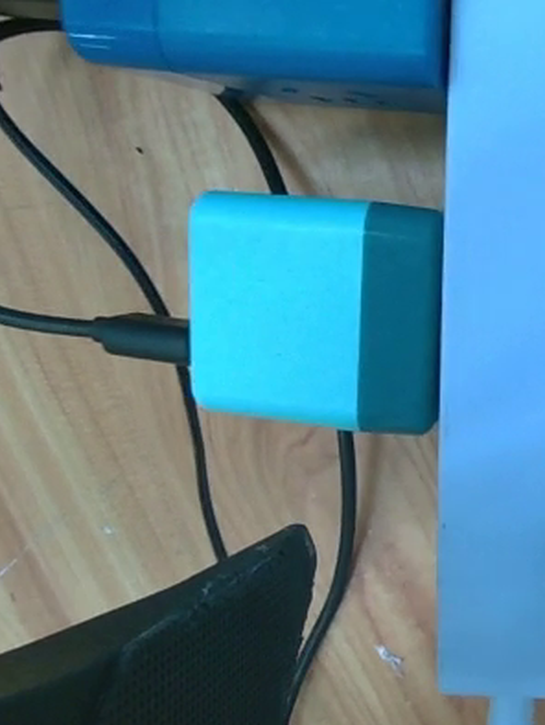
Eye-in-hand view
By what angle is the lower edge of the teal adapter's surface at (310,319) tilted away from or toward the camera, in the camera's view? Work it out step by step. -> Normal (right, down, forward): [-0.40, 0.15, -0.90]
Result: 6° away
